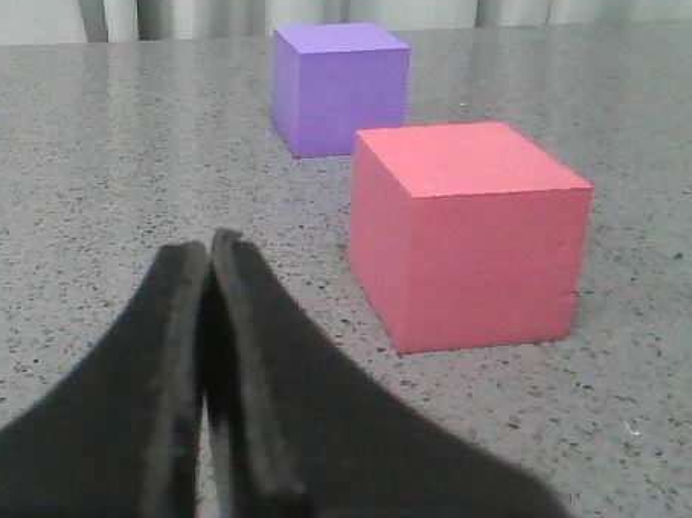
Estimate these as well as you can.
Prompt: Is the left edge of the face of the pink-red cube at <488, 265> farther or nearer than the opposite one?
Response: nearer

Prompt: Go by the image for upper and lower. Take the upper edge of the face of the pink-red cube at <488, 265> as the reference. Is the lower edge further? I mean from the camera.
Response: yep

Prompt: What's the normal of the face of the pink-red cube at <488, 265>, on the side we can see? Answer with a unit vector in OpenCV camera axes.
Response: x=0.26, y=0.50, z=-0.82

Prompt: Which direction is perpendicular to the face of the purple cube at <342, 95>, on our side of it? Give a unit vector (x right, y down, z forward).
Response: x=0.28, y=0.51, z=-0.81

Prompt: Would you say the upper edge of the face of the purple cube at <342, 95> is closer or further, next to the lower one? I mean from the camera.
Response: closer

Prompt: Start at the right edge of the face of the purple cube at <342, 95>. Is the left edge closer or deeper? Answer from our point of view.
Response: closer

